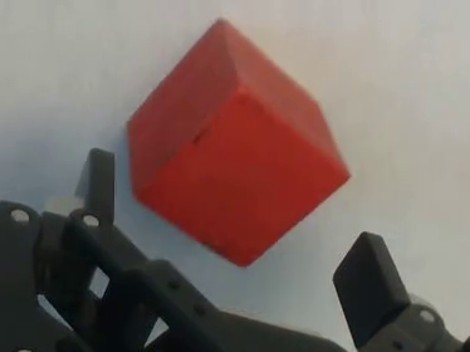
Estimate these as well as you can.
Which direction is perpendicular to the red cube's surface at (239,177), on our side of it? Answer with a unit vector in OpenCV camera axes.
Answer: [0.15, 0.55, -0.82]
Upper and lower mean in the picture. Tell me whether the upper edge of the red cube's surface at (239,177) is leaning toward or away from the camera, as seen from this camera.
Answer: Toward the camera
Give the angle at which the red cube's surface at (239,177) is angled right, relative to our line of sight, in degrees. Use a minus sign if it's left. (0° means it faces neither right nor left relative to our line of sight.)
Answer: 11
